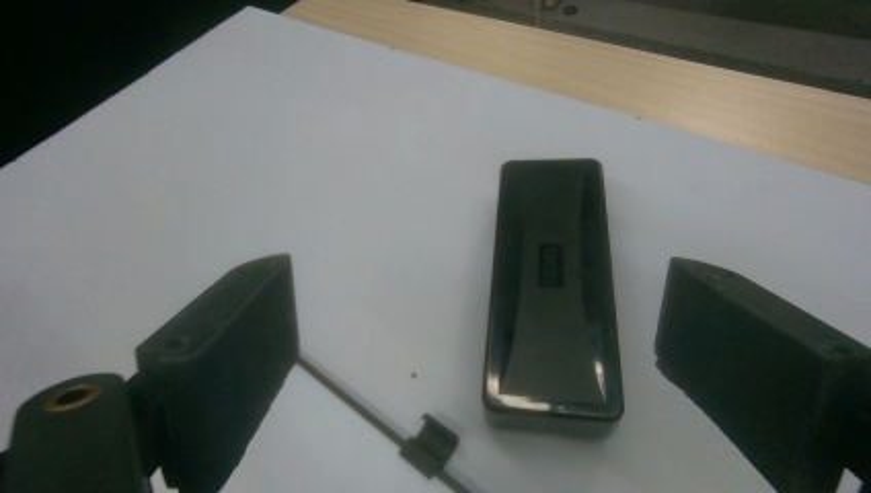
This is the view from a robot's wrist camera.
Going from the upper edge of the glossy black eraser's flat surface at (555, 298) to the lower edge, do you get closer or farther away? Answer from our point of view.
Closer.

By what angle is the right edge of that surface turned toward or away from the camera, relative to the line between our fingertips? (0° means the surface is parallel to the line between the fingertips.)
Toward by 10 deg.

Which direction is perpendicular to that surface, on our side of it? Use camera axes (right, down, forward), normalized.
(-0.16, -0.57, -0.81)

